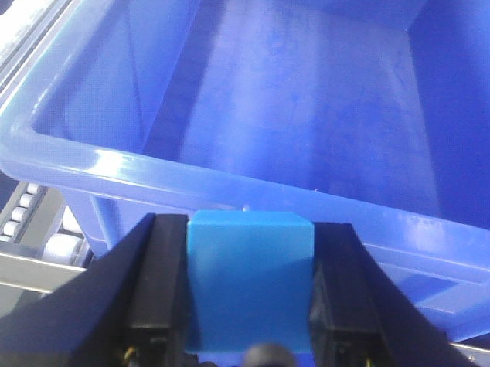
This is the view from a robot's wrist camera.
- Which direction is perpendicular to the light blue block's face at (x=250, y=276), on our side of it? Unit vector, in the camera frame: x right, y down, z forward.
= (0.01, 0.18, -0.98)
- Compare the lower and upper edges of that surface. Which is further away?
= the lower edge
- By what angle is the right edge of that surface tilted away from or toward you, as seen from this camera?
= 1 degree away from me
